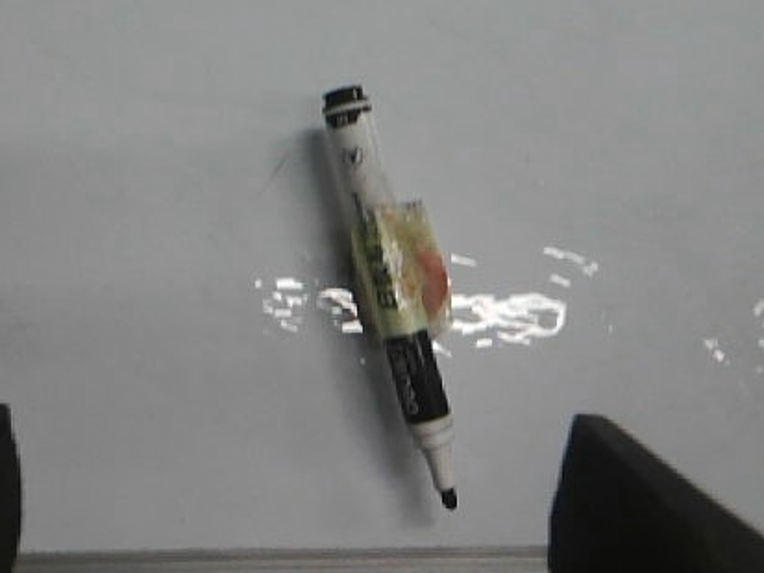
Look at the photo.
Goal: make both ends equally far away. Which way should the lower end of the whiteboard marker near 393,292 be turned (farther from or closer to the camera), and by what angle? turn it 7 deg closer to the camera
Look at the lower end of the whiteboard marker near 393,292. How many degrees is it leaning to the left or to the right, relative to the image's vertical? 15 deg right
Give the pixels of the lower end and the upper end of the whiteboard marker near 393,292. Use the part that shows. 452,509 and 339,88
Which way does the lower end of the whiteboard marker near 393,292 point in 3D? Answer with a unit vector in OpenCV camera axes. x=0.25, y=0.96, z=0.11
